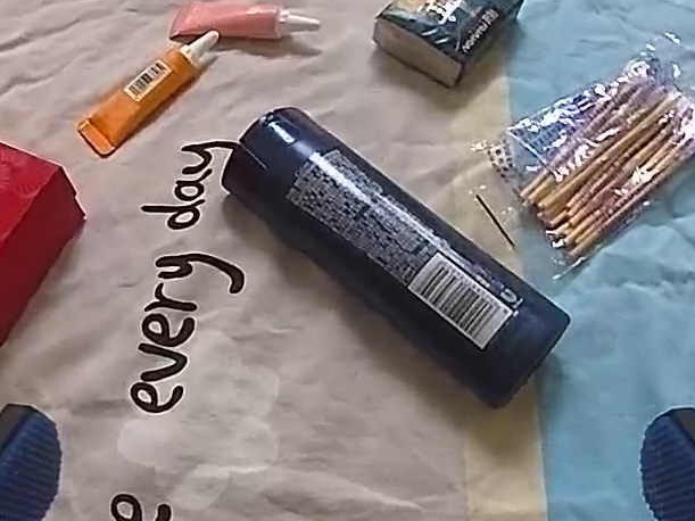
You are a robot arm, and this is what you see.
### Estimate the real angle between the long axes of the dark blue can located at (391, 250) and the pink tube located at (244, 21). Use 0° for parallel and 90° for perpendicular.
32 degrees

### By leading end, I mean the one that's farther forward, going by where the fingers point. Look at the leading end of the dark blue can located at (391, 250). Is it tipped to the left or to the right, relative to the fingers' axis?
to the left

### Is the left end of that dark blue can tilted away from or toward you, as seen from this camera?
away from me

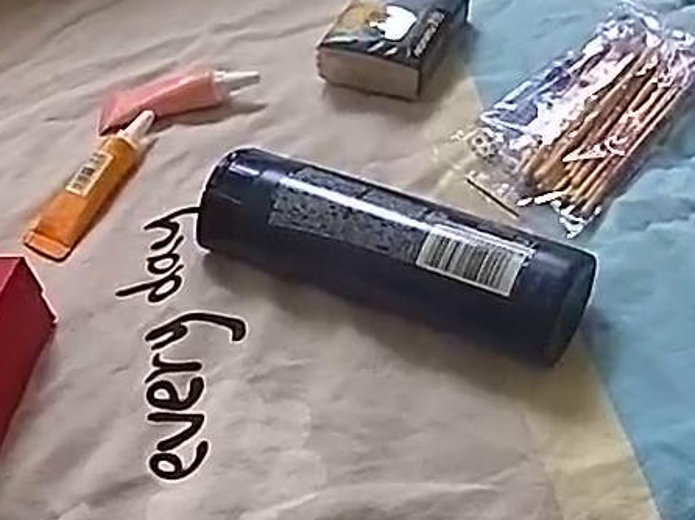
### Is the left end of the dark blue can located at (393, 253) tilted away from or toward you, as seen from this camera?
away from me

